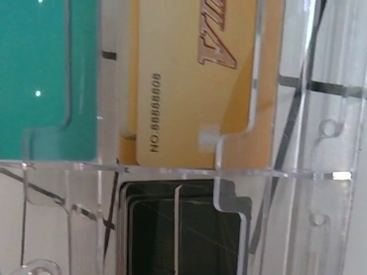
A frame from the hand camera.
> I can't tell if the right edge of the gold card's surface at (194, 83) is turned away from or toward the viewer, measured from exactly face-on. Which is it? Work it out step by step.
Normal (right, down, forward): x=0.47, y=0.00, z=-0.88
Result: away from the viewer
